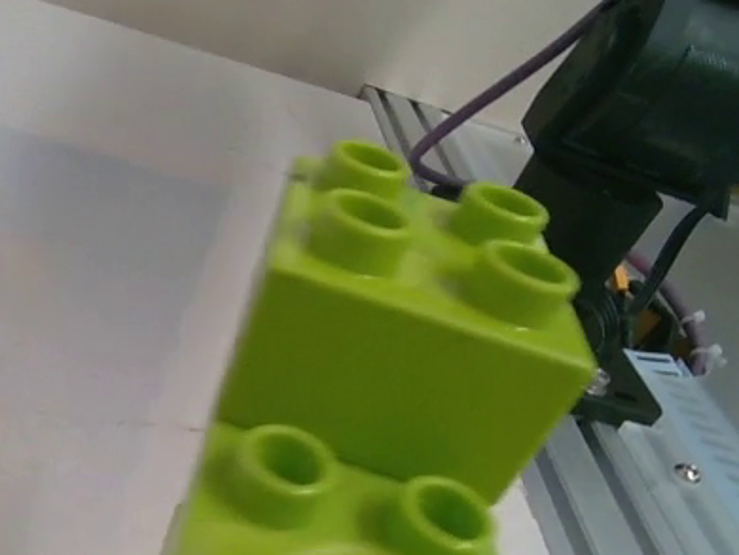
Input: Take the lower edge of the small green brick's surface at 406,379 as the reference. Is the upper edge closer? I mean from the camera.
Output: Yep.
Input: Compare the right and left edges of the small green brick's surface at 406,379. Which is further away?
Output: The right edge.
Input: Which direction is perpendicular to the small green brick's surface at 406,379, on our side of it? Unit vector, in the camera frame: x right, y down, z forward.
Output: x=0.11, y=0.38, z=-0.92
